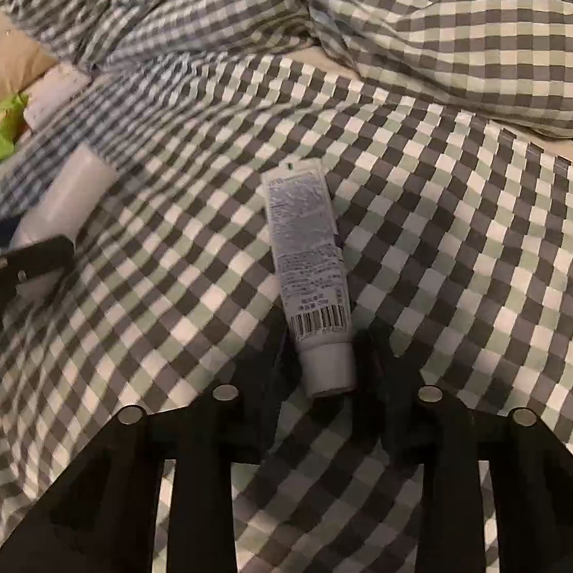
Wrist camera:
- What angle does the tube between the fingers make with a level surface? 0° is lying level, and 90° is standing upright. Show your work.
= Ends: lower (x=331, y=396); upper (x=291, y=157)
Axis, upper to lower (right, down, forward): x=0.12, y=0.92, z=-0.38
Up: x=-0.21, y=-0.39, z=-0.90
Result: 2°.
